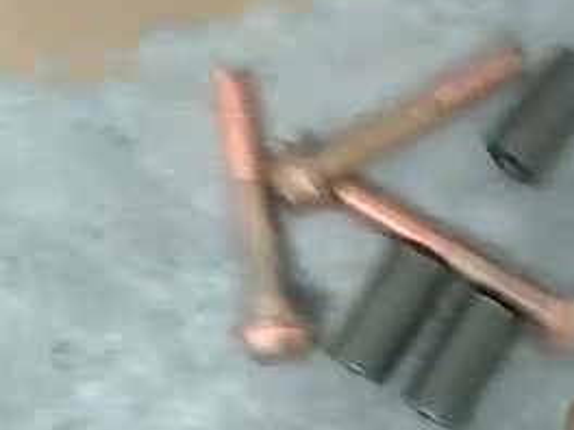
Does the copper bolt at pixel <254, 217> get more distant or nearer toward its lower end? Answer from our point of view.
nearer
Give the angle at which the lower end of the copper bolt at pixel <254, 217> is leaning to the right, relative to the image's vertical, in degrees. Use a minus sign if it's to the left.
10
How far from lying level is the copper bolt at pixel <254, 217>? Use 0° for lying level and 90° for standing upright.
7°
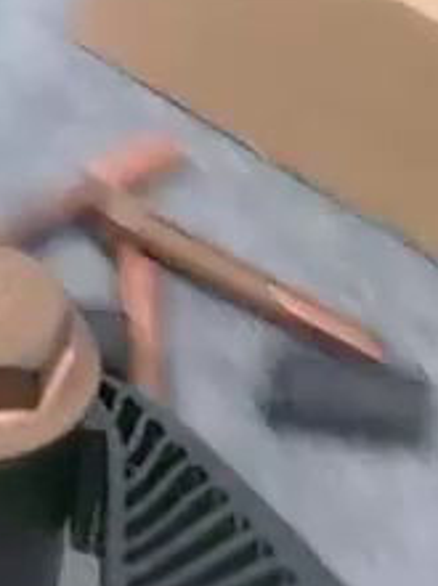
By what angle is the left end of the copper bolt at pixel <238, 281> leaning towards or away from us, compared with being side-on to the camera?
8° towards
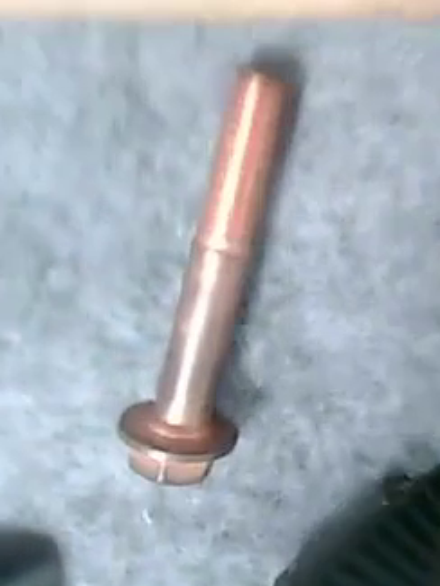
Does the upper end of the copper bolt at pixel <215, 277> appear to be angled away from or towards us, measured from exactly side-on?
towards
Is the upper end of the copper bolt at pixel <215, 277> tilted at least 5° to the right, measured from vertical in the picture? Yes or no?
yes
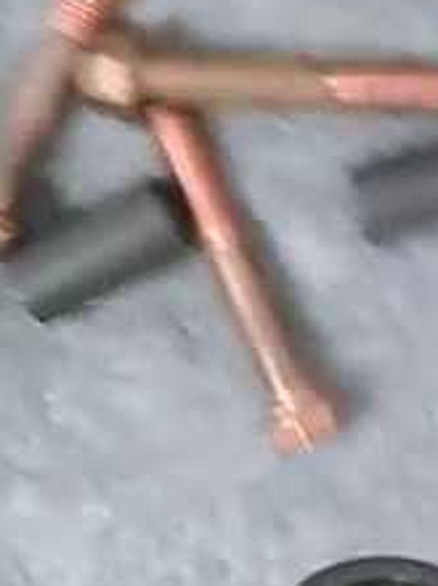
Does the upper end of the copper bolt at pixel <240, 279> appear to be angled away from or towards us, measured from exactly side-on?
away
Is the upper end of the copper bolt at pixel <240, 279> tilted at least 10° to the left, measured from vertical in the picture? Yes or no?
yes
